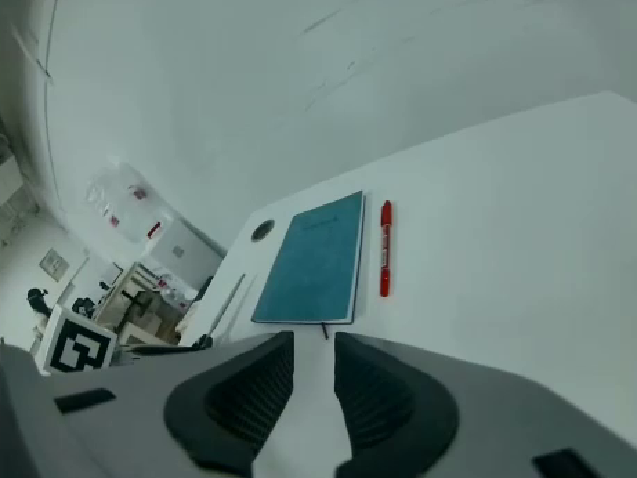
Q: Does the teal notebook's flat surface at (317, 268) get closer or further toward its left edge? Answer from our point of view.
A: further
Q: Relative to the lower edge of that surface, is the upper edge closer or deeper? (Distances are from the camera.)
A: deeper
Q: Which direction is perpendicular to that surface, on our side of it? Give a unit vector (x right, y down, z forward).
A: x=-0.54, y=-0.63, z=-0.56
